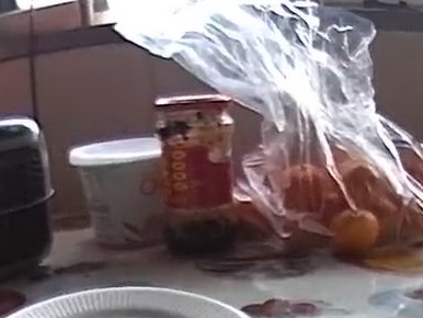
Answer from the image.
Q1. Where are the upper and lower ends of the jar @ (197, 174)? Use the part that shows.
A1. (196, 95) and (199, 254)

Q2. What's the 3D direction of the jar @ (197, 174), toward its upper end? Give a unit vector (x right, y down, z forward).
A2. (-0.02, -0.98, -0.18)

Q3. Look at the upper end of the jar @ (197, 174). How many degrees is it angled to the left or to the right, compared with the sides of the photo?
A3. Left by 1 deg

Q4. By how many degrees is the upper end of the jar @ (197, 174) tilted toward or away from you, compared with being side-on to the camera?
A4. Toward by 12 deg

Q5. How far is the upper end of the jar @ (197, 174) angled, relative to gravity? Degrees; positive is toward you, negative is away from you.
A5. 1

